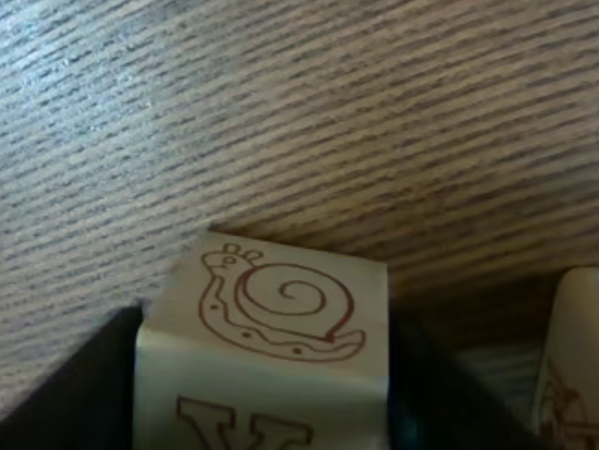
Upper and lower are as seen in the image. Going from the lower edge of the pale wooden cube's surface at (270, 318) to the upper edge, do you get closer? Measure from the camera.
no
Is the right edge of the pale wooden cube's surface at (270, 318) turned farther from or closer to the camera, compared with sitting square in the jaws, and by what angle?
farther by 6 degrees
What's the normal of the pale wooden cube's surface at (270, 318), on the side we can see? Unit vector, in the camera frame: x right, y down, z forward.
x=0.13, y=-0.89, z=-0.44
